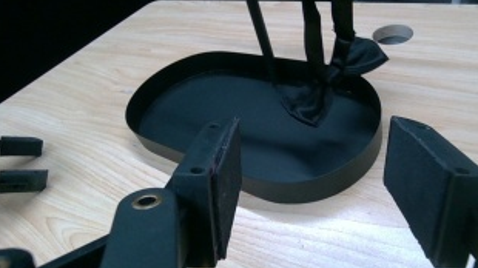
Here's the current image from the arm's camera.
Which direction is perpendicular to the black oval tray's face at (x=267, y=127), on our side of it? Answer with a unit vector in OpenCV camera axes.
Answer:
(-0.33, -0.69, -0.65)
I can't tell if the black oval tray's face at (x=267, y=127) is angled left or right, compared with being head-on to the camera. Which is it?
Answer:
Left
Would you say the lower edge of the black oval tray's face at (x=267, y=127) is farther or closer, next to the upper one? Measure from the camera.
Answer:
Closer
